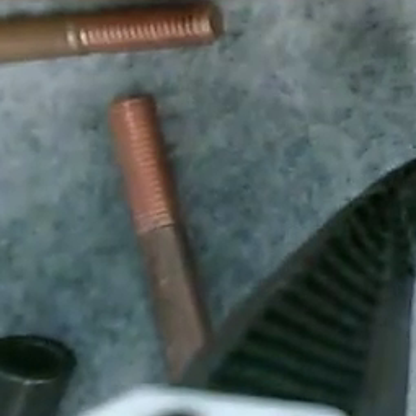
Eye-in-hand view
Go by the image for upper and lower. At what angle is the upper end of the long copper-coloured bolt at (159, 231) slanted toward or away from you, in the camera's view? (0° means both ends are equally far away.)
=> Away by 1°
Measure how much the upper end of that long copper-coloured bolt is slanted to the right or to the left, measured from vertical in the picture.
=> Left by 14°
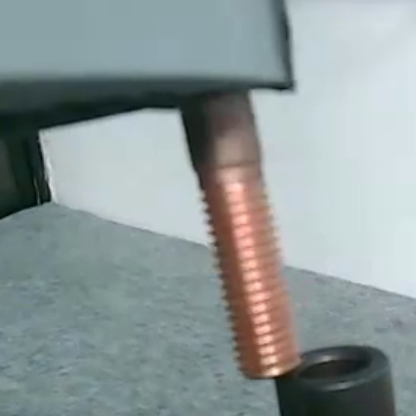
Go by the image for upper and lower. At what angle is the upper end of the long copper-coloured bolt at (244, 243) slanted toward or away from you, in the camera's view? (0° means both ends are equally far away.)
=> Away by 9°
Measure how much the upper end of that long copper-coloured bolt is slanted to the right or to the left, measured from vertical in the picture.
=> Left by 13°
